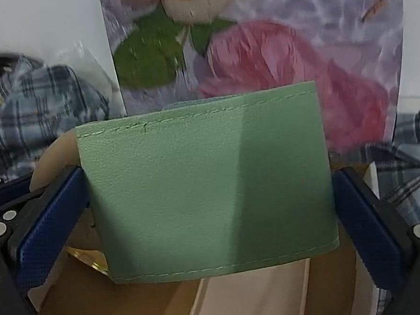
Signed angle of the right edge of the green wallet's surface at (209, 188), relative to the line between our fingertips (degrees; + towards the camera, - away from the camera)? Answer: 3
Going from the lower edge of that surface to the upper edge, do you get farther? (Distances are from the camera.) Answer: No
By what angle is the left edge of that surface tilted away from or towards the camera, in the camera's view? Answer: Away by 2 deg
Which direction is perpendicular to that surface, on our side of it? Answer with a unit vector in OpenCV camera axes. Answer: x=-0.03, y=0.13, z=-0.99
